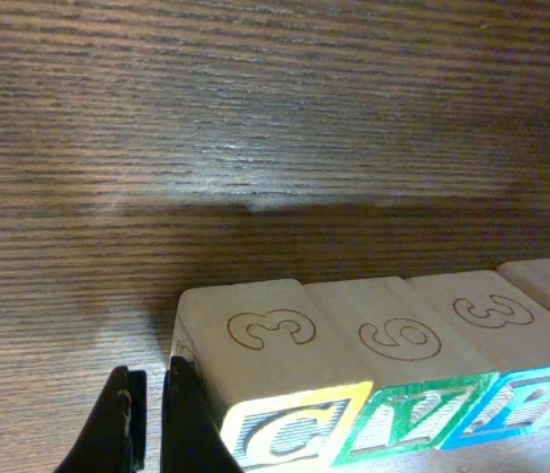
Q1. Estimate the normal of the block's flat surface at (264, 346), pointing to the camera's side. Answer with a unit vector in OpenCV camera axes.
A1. [0.23, -0.80, -0.56]

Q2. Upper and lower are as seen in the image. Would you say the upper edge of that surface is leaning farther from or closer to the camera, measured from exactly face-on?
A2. Farther.

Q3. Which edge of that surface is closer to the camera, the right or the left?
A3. The left edge.

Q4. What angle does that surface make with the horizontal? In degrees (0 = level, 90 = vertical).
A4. 87°.

